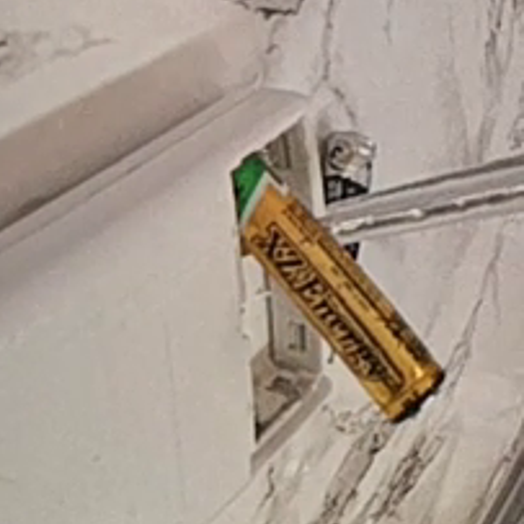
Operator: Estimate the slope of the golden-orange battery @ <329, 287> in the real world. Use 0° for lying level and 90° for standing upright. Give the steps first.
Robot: Ends: lower <423, 401>; upper <229, 179>
Axis, upper to lower (right, down, forward): x=0.69, y=0.72, z=-0.09
Up: x=0.84, y=0.11, z=-0.53
Result: 45°
